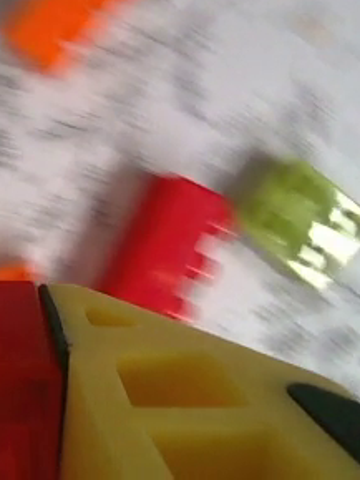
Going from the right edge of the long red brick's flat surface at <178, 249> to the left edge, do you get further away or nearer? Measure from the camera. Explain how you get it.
Normal (right, down, forward): x=0.29, y=0.08, z=-0.96
Result: Nearer
